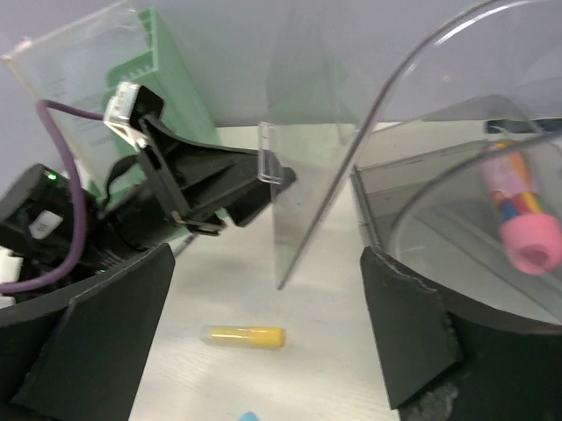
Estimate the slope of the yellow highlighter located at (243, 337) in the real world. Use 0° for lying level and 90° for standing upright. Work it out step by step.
Ends: right (285, 339); left (201, 334)
Axis, left to right (right, down, forward): x=0.89, y=-0.12, z=-0.44
Up: x=-0.30, y=-0.64, z=-0.71
Result: 7°

